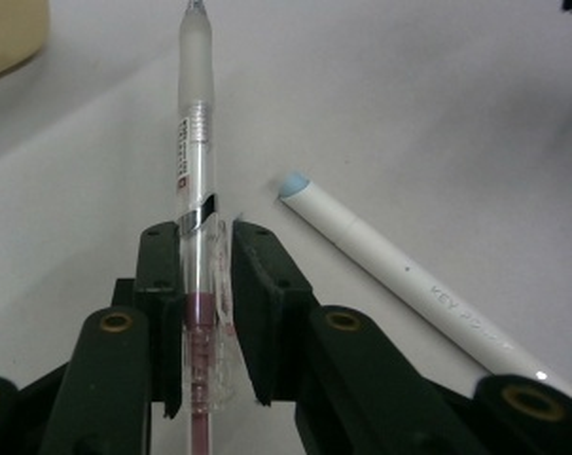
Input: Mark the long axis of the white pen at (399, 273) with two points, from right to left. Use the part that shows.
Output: (561, 404) and (284, 178)
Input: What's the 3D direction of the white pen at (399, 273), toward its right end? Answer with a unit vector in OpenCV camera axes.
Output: [0.74, 0.66, -0.09]
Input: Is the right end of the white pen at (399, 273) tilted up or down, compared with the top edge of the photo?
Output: down
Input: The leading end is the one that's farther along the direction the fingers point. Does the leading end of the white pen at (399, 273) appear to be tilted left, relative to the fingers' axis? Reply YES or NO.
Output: YES
